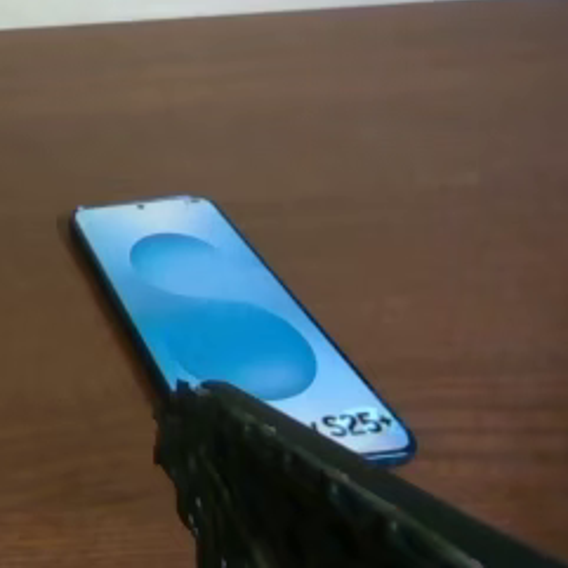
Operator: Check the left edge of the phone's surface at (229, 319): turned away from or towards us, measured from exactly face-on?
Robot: Towards us.
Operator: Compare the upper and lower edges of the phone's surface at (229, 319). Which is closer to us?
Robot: The lower edge.
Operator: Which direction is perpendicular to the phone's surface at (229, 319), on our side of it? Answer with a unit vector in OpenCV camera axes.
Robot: (0.21, -0.75, -0.63)
